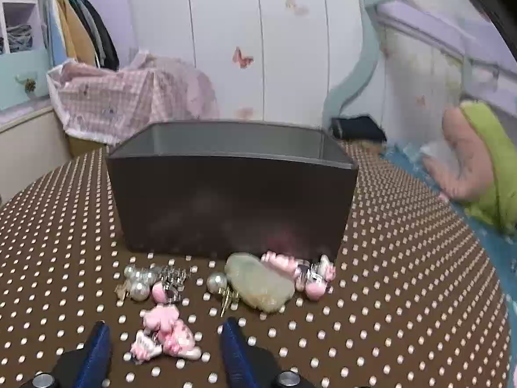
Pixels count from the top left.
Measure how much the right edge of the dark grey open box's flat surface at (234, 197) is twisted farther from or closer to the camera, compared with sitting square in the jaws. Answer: 17° closer
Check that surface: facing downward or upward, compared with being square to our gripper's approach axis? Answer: Down
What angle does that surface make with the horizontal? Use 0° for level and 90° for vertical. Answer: 89°
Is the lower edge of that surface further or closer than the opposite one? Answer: Further
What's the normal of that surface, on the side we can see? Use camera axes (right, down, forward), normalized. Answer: x=0.00, y=0.43, z=-0.90
